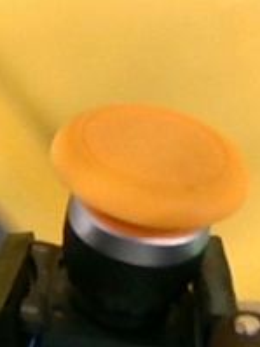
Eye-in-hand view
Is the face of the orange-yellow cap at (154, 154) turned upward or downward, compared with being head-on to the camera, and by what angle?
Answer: 54° upward
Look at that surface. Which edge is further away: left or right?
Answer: the right edge
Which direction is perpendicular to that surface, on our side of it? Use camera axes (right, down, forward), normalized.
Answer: [0.15, -0.78, -0.60]
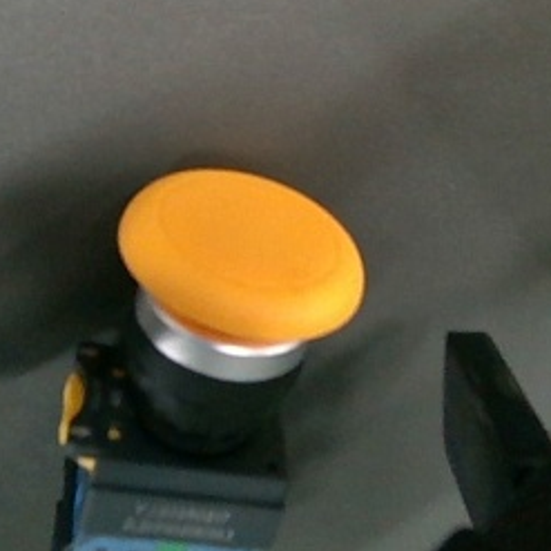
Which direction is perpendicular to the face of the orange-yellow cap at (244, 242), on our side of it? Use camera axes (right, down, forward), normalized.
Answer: [0.16, -0.64, -0.76]
